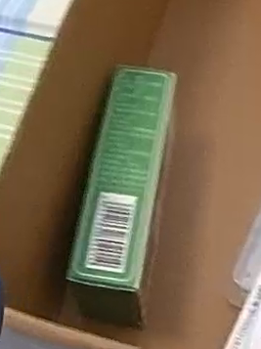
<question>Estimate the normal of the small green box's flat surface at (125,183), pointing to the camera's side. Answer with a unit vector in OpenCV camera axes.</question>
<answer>(-0.03, -0.47, -0.88)</answer>
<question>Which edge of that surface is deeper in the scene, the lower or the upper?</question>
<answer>The upper edge.</answer>
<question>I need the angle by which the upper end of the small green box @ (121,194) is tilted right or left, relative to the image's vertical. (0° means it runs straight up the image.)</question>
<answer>Right by 9°.</answer>
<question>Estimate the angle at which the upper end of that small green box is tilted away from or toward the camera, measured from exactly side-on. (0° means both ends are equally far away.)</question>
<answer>Away from the camera by 27°.</answer>
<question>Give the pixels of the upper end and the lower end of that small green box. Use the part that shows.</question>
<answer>(143,67) and (102,321)</answer>
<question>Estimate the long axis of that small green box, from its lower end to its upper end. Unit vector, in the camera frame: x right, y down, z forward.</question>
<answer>(0.14, -0.88, 0.46)</answer>
